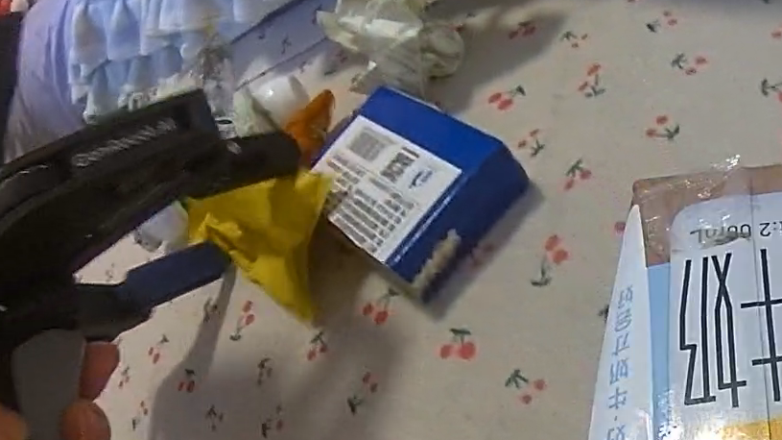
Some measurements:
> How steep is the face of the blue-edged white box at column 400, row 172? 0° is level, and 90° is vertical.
1 degree
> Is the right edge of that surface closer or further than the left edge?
Closer
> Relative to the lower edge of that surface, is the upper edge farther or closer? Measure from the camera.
Farther
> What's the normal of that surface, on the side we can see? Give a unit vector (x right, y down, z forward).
x=-0.55, y=-0.57, z=-0.61
